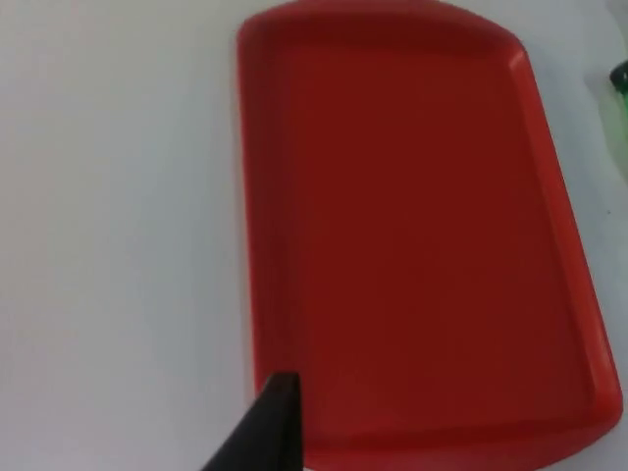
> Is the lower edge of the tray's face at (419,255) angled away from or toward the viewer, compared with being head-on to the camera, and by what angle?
24° toward
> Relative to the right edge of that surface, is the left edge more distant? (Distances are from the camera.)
no
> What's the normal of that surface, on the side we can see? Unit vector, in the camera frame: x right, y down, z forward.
[0.20, -0.41, -0.89]
